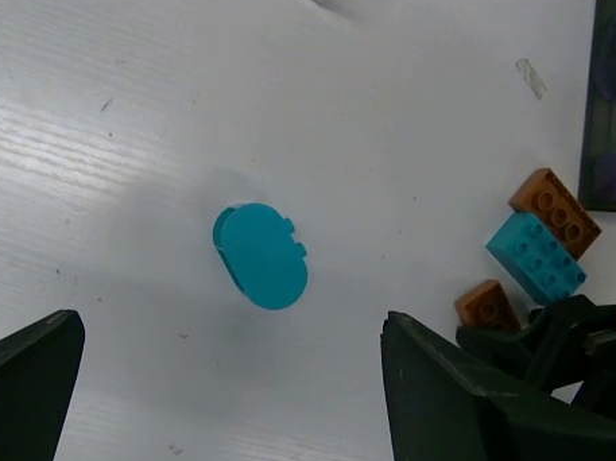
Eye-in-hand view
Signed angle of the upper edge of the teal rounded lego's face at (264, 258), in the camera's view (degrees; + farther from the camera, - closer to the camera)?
-7
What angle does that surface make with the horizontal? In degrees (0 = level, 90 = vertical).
1°
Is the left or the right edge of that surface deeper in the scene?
the right edge
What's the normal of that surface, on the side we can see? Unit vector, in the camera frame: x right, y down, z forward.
[0.33, 0.06, -0.94]
